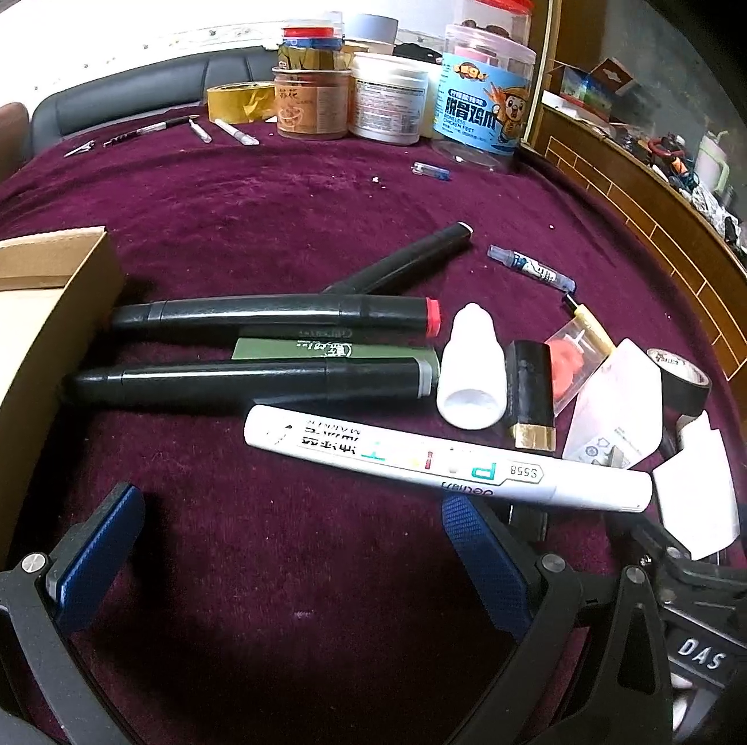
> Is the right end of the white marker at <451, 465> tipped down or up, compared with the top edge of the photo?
down
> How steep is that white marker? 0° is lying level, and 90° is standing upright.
11 deg
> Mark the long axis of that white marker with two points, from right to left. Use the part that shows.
<651, 494> and <245, 422>
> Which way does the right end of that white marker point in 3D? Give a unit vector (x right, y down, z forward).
x=0.98, y=0.16, z=-0.12
